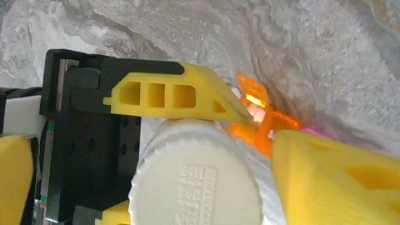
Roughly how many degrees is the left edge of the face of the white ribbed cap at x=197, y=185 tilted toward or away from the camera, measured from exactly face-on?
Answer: 0 degrees
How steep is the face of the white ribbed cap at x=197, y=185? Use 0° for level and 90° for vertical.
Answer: 32 degrees
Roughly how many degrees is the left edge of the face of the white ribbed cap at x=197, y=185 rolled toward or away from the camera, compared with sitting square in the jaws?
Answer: away by 7 degrees
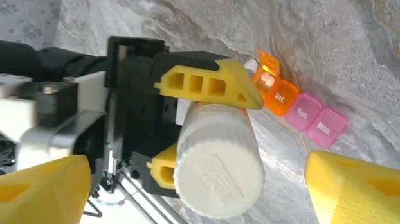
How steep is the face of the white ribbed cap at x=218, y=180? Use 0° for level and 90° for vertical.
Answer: 33 degrees
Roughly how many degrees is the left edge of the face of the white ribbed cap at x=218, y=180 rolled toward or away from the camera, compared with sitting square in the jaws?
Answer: away by 4 degrees
